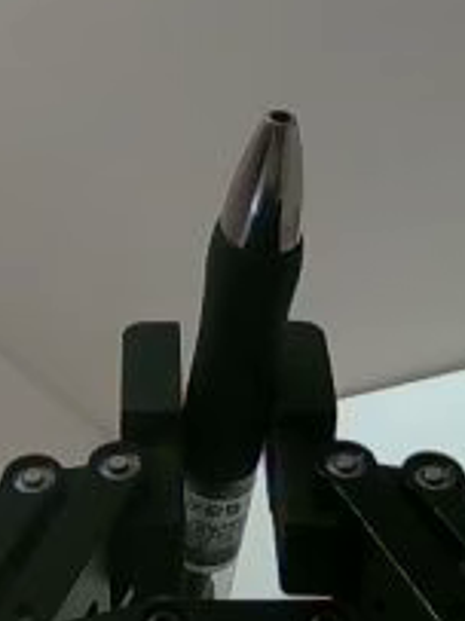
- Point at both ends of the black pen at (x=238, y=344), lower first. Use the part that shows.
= (x=195, y=595) and (x=277, y=110)
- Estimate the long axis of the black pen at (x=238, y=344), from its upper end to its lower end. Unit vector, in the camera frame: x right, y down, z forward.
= x=-0.14, y=0.81, z=0.56
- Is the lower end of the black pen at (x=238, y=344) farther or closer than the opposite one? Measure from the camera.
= Farther
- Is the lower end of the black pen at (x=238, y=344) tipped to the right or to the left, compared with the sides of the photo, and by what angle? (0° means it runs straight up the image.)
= To the left by 10 degrees
